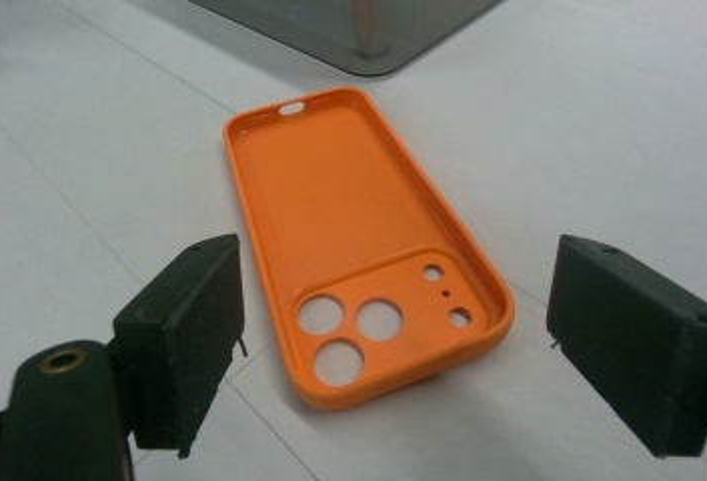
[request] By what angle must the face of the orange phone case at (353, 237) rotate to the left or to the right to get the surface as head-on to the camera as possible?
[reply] Turn it right by 7 degrees.
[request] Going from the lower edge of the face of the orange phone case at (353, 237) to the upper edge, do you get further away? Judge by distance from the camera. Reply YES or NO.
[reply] YES
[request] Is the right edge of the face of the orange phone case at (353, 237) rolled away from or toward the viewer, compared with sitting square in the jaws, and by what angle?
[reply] Toward by 6 degrees.
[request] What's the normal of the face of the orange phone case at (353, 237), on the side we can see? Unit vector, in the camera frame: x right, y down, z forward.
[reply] (-0.10, -0.61, -0.79)
